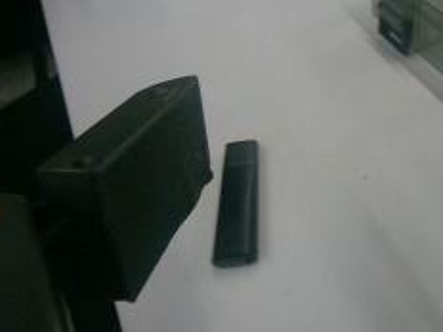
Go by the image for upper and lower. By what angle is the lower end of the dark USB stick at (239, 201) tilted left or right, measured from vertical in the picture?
2° left.

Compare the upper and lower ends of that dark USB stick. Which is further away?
Upper.

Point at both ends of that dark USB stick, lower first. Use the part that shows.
(237, 266) and (241, 139)

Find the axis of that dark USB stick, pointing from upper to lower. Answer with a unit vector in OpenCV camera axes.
x=-0.04, y=0.81, z=-0.58

